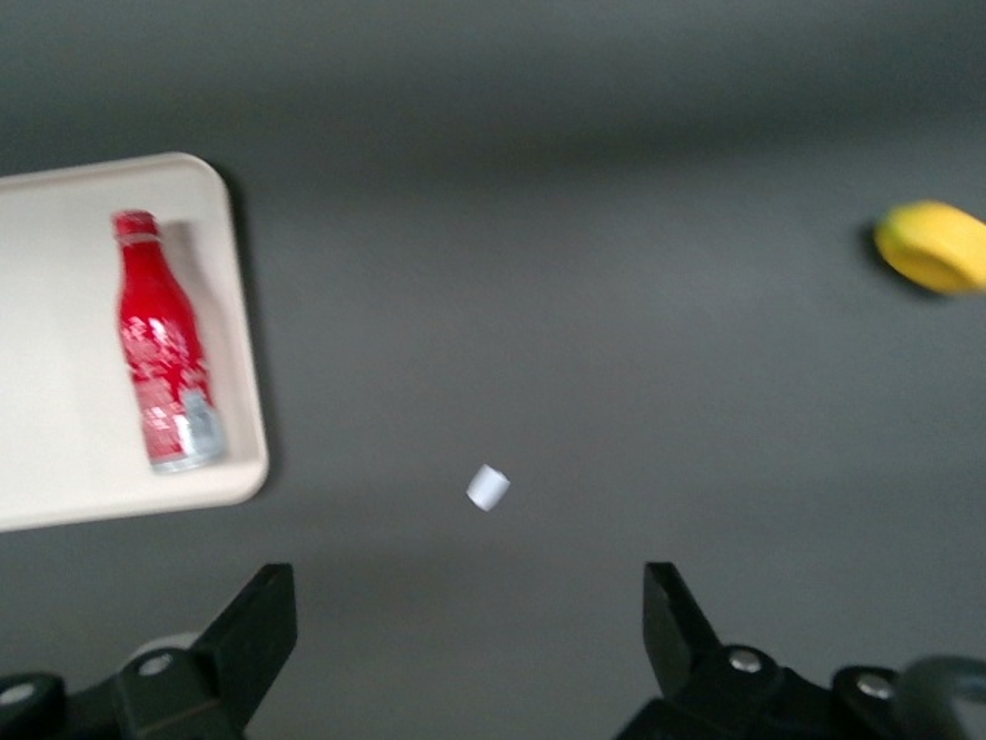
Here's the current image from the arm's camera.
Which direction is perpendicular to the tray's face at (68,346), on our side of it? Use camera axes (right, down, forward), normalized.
x=-0.04, y=0.02, z=-1.00
